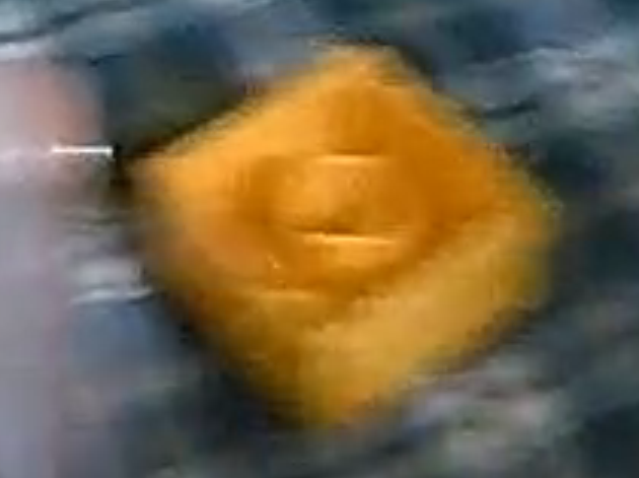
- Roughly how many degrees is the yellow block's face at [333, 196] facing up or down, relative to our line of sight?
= 34° up
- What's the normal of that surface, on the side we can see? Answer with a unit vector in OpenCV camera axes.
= (0.04, -0.53, -0.85)
